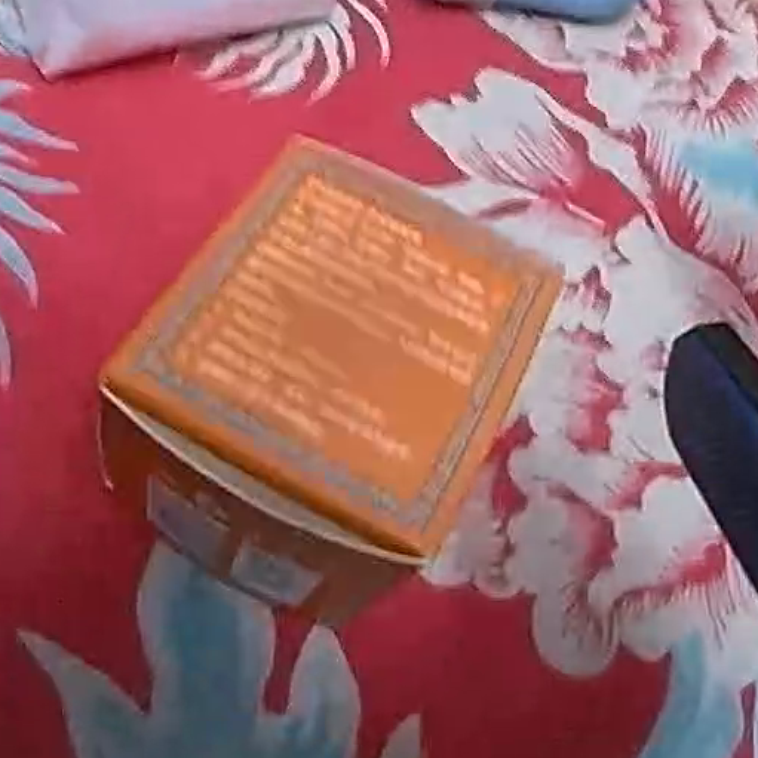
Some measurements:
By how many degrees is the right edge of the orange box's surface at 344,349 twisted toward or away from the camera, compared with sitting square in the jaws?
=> Away by 7°
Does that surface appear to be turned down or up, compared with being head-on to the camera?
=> Up
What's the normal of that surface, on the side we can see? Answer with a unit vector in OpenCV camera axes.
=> (0.22, -0.45, -0.87)
